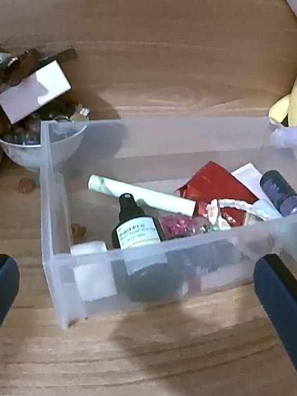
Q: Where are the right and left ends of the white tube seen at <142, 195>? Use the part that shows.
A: <195, 210> and <88, 180>
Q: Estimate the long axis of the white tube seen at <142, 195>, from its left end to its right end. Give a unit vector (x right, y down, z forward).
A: (0.95, 0.27, -0.13)
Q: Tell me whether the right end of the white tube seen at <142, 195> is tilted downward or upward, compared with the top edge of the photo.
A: Down
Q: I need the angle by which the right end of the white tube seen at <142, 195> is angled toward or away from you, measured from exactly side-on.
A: 9 degrees toward
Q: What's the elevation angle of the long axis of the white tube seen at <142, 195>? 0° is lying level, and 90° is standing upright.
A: 2 degrees
